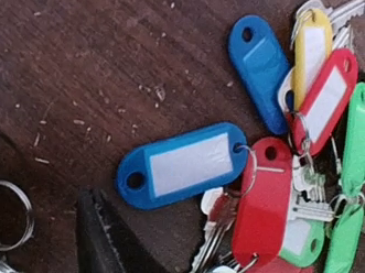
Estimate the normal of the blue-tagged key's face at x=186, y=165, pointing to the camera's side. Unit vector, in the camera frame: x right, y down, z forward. x=0.39, y=0.11, z=-0.91
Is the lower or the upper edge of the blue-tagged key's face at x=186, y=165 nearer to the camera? The upper edge
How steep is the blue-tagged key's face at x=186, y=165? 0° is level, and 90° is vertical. 6 degrees
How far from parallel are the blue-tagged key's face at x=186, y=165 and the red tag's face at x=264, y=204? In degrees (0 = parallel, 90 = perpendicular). 16 degrees
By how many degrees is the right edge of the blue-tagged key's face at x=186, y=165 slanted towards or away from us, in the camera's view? Away from us by 24 degrees
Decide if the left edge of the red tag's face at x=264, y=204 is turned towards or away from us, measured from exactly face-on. Towards us
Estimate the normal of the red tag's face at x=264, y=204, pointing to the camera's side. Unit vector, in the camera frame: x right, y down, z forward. x=0.35, y=-0.17, z=-0.92
